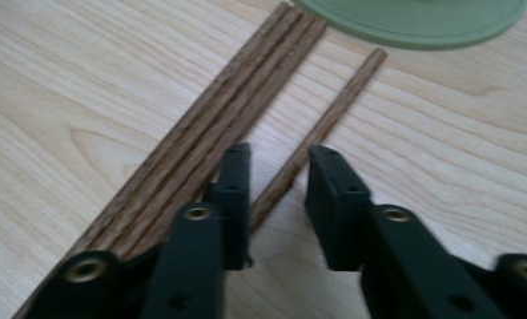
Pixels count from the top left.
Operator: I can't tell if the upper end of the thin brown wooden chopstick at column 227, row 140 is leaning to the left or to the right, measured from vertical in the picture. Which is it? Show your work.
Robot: Ends: upper column 323, row 21; lower column 132, row 260
Result: To the right
